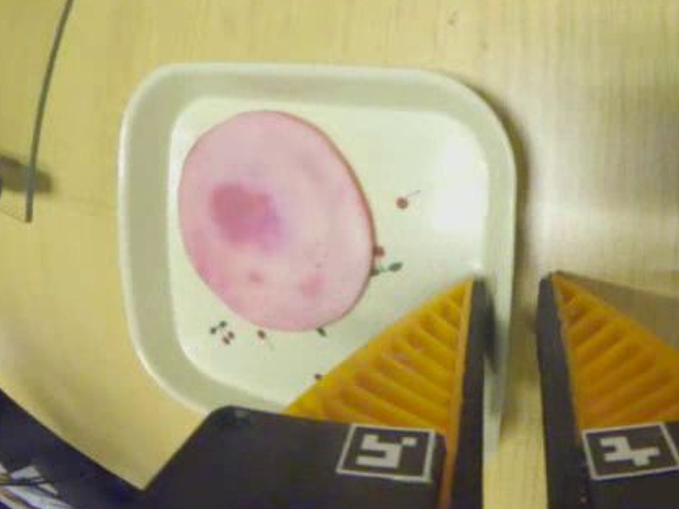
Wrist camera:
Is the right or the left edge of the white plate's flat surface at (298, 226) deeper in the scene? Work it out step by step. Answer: Normal (right, down, forward): [-0.45, 0.20, -0.87]
Result: left
